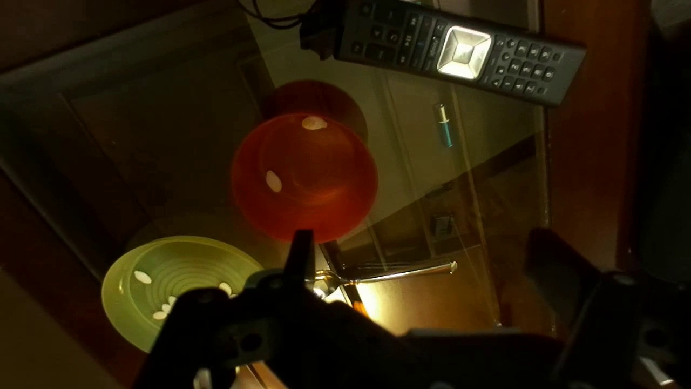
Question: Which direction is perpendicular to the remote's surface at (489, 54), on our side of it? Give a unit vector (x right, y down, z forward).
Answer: (0.01, 0.53, -0.85)

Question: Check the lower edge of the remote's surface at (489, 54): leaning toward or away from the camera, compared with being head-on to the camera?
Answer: away

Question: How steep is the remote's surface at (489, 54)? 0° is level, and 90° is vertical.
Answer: 1 degree

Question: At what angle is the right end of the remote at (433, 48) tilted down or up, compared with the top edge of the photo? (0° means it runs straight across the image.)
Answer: down by 11 degrees

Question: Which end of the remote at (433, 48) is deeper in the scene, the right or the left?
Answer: right

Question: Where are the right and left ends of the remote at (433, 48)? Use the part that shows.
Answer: (576, 76) and (301, 22)

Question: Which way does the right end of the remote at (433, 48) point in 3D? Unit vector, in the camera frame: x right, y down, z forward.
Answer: (0.98, 0.16, 0.07)

